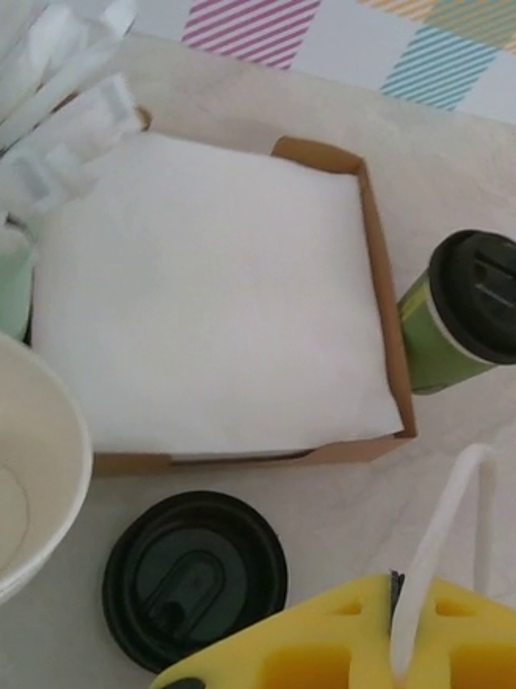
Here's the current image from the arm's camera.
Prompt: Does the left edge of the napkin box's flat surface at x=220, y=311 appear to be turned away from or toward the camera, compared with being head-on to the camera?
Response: Toward the camera

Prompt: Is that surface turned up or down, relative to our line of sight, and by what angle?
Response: 27 deg up

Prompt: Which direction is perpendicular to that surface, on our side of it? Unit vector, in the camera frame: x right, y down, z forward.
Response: x=0.30, y=-0.39, z=-0.87

